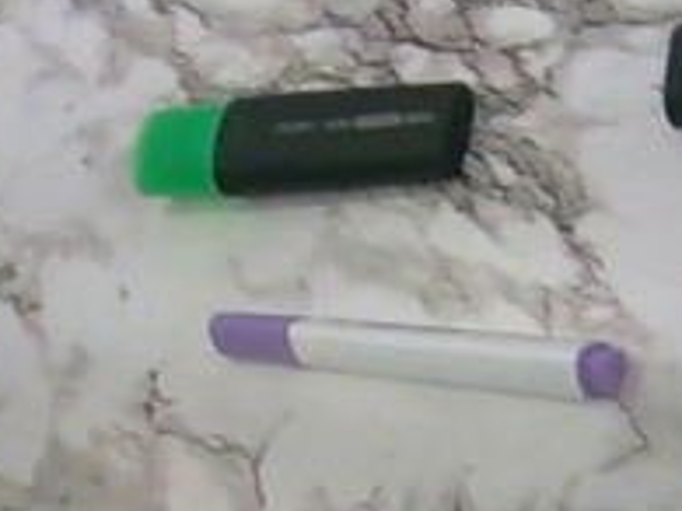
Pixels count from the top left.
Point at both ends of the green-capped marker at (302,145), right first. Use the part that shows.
(474,128) and (132,162)
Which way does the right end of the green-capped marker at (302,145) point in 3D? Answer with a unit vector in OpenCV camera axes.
(0.83, -0.02, -0.55)
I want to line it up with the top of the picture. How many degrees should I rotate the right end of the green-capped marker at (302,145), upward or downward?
turn it 6° down
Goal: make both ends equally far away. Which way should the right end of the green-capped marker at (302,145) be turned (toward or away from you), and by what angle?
turn it 35° away from me
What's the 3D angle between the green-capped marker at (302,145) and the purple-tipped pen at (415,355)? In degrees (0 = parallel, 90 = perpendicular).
6°
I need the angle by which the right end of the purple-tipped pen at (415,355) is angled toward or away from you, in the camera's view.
36° toward
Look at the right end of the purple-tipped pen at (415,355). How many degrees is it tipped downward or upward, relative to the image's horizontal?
6° down
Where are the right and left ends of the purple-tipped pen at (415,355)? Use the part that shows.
(628,376) and (207,335)
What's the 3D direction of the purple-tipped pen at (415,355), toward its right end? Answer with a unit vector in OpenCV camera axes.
(0.78, 0.04, -0.62)
